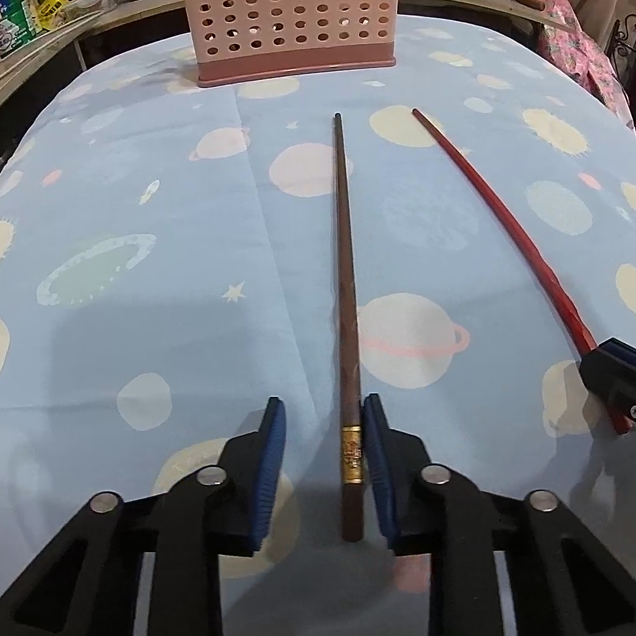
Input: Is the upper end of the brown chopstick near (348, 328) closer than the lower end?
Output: No.
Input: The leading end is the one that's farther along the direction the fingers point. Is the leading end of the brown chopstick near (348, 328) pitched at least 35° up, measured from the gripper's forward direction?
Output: Yes.
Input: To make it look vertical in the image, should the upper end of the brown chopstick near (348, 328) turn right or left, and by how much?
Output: Turn it 2° right.
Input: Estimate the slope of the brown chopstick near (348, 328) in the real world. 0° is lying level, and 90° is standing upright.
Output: 1°.
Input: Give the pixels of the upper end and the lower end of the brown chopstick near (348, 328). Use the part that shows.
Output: (336, 113) and (353, 542)
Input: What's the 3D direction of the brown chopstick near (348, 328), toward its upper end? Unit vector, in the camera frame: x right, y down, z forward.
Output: x=0.01, y=-0.87, z=0.50
